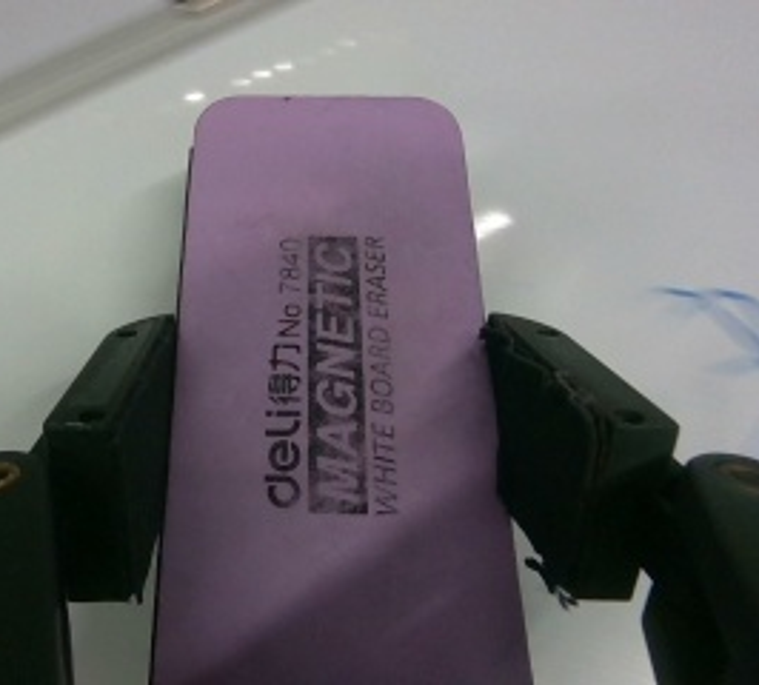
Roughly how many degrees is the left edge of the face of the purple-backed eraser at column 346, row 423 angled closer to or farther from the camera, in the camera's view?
7° closer to the camera.
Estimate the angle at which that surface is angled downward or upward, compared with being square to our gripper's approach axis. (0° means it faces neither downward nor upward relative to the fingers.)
38° upward.
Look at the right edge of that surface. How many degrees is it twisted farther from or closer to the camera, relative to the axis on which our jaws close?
0°.
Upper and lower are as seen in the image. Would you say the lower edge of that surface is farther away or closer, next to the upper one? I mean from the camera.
Closer.
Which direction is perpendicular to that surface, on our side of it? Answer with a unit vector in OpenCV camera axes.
x=0.16, y=-0.35, z=-0.92
